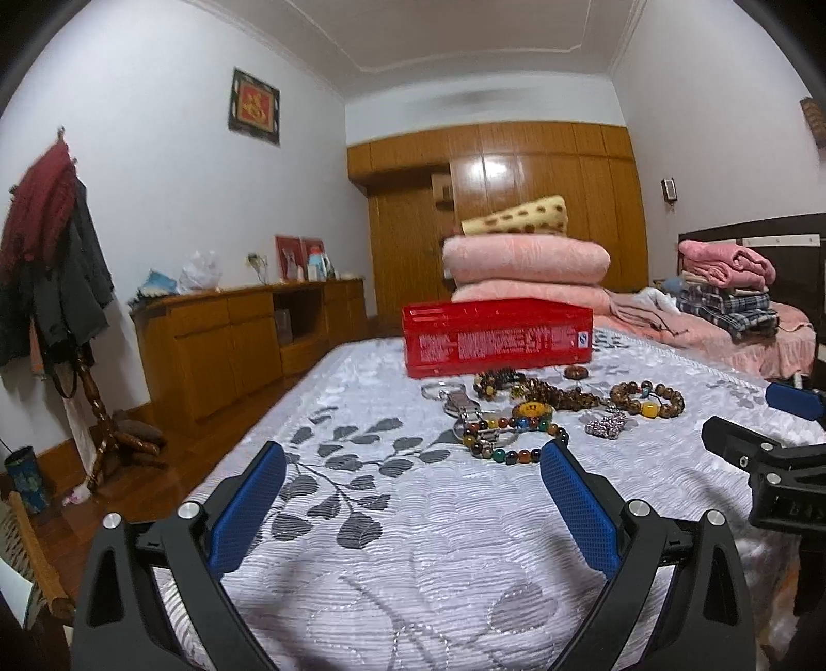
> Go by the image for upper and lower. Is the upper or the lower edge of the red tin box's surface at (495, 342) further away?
Lower.
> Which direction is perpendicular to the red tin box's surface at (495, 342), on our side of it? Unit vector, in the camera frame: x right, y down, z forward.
[0.03, 0.15, -0.99]
